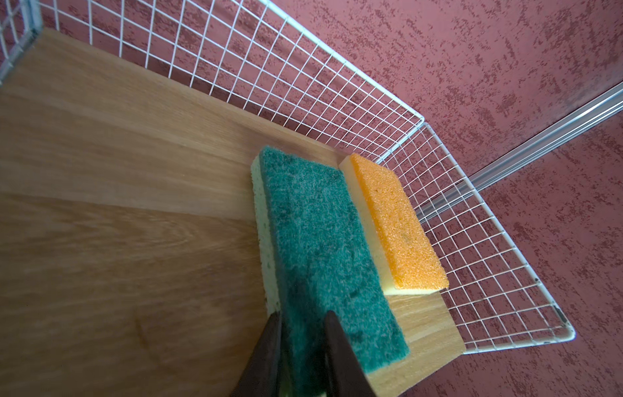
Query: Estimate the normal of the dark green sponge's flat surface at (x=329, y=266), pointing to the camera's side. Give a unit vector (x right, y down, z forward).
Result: x=0.53, y=-0.55, z=-0.65
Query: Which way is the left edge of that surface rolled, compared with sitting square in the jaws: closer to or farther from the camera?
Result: closer
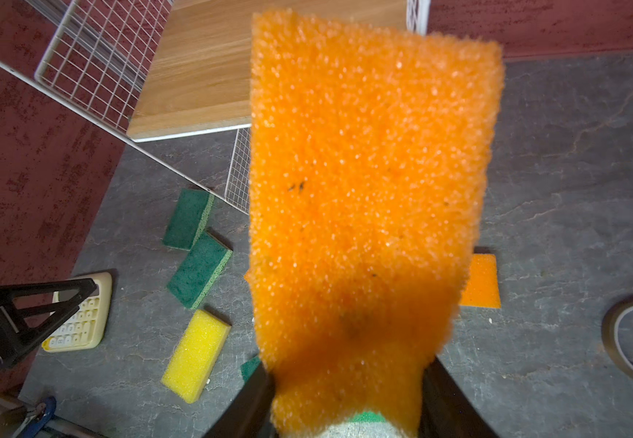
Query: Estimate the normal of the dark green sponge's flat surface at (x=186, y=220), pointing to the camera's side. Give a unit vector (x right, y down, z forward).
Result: x=-0.28, y=-0.29, z=-0.91
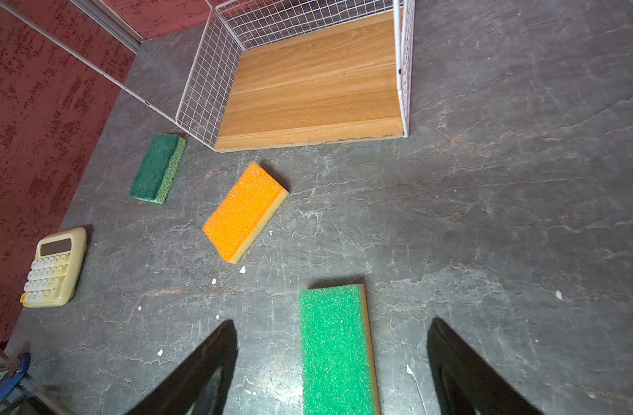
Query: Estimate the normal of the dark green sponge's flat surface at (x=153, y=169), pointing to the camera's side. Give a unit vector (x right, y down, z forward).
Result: x=-0.37, y=-0.27, z=-0.89
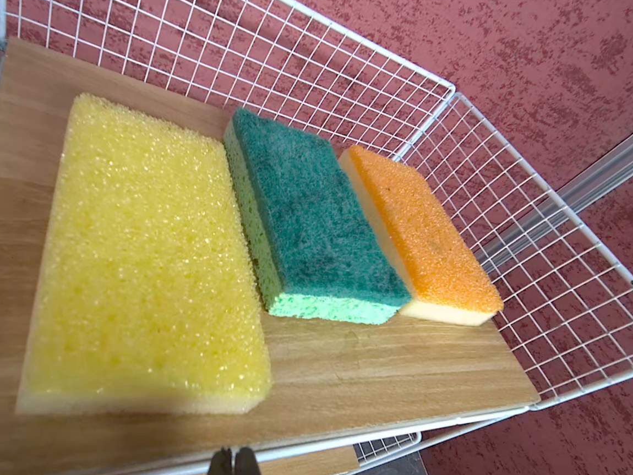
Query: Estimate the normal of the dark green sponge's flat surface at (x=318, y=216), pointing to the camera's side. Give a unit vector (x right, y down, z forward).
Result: x=0.55, y=-0.64, z=-0.54
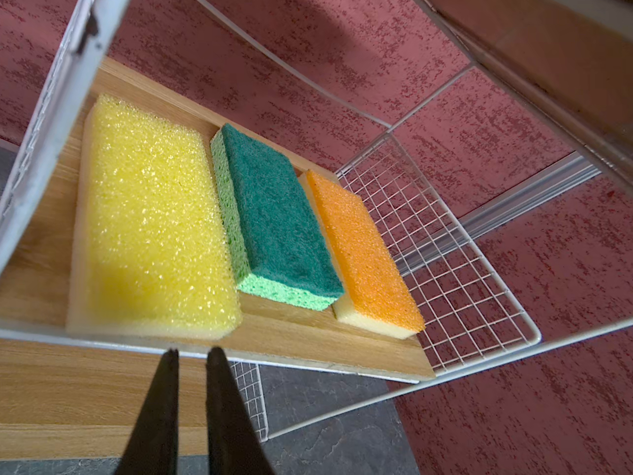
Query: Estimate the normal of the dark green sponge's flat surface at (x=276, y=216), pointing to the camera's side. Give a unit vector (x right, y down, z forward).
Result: x=0.72, y=-0.53, z=-0.44
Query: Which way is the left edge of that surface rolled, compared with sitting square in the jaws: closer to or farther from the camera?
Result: closer
